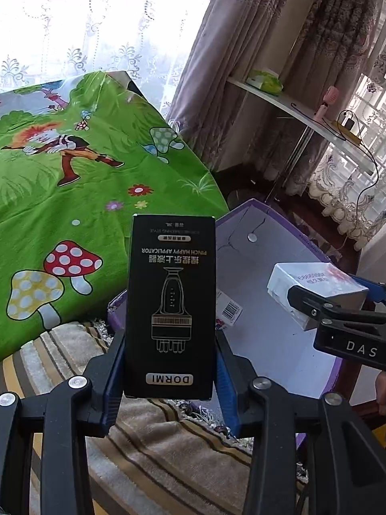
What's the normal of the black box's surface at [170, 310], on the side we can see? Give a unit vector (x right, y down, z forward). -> [0.11, -0.25, -0.96]
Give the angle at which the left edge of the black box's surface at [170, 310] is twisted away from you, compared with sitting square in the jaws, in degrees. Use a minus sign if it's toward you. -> 0
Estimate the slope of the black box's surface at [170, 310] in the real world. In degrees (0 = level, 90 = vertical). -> 27 degrees
